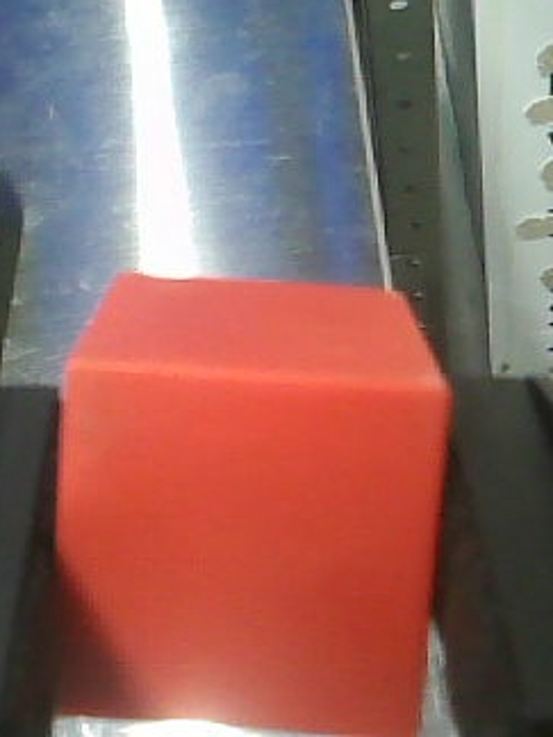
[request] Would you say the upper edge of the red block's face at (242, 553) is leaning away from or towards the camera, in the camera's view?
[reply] towards the camera
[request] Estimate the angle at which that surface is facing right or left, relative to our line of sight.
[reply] 0 degrees
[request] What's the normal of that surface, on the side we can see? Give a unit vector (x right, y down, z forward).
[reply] (0.03, 0.34, -0.94)
